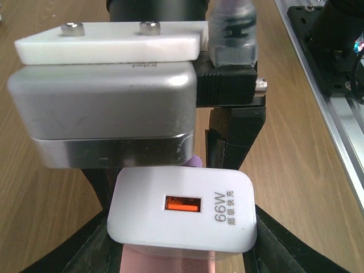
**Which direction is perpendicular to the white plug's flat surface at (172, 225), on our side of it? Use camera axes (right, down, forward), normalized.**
(-0.05, -0.46, -0.89)

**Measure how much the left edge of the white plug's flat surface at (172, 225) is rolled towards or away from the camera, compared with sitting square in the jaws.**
away from the camera by 2°

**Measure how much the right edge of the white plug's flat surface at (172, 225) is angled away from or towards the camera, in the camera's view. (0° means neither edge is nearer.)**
towards the camera by 5°

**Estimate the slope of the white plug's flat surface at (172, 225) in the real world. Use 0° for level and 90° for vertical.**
5°

